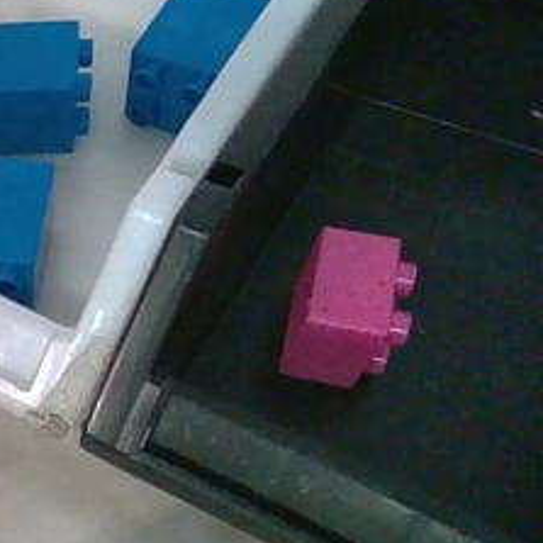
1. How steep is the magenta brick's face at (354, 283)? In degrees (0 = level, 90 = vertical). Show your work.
Normal (right, down, forward): [0.19, -0.56, -0.81]
Up: [0.18, -0.56, -0.81]
Result: 0°
